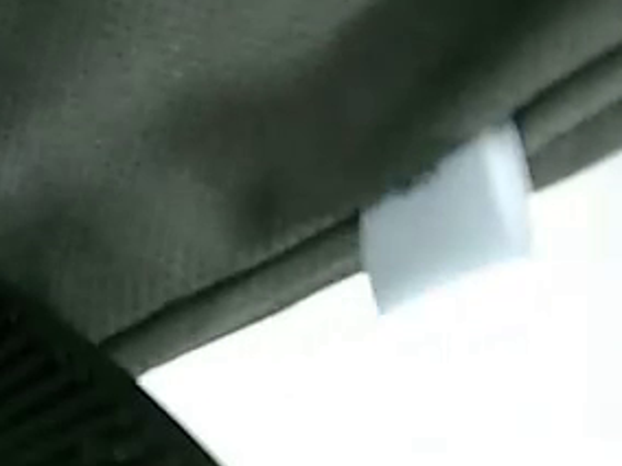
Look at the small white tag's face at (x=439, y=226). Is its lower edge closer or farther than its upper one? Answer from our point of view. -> Closer.
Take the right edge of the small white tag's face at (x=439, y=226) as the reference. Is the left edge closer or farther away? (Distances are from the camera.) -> Farther away.
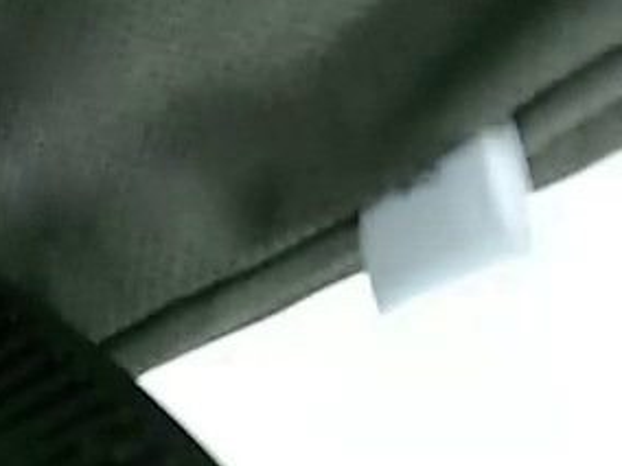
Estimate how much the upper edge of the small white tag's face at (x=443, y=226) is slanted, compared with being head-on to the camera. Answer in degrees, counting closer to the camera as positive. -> -4
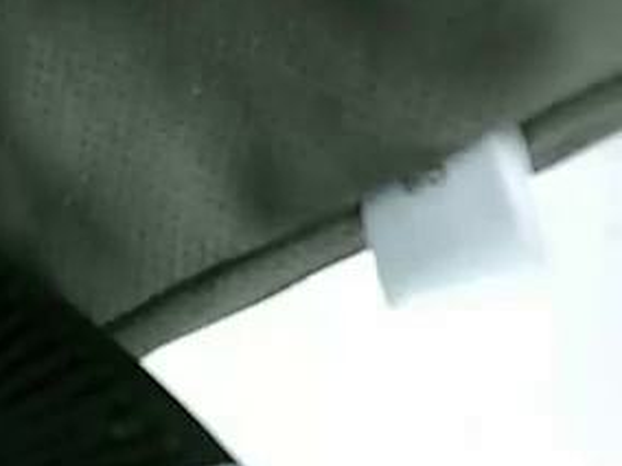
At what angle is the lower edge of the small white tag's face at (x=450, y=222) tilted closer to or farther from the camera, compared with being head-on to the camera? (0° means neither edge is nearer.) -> 5° farther.
